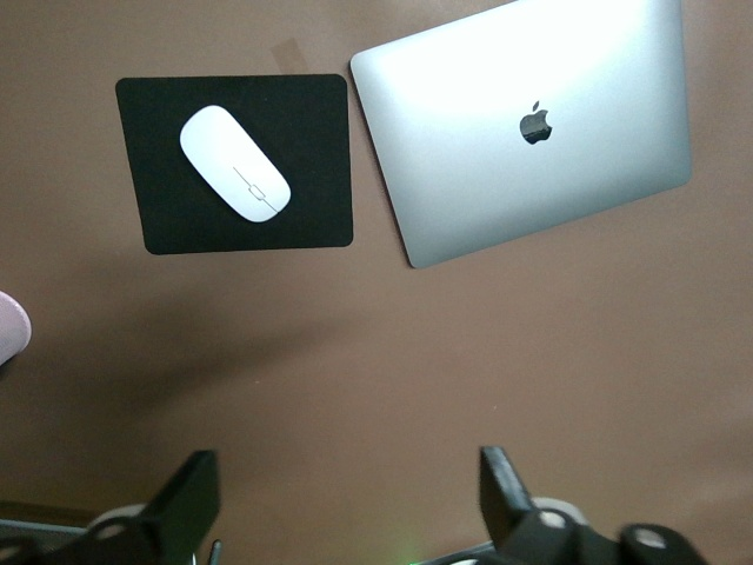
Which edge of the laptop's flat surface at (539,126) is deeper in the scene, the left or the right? The right edge.
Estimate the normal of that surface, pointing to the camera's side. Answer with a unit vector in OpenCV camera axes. (0.08, 0.32, -0.95)
